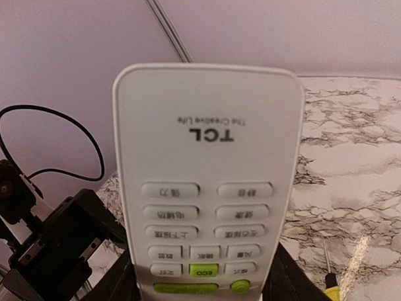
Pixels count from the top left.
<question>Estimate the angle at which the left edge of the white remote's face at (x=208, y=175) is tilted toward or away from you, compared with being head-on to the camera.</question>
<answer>5° toward</answer>
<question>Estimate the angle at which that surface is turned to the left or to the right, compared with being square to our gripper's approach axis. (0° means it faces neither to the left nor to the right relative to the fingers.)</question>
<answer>1° right</answer>
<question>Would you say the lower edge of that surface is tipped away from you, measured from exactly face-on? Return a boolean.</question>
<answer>True</answer>
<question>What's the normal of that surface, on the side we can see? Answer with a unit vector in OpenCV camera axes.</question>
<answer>(0.04, 0.29, -0.96)</answer>
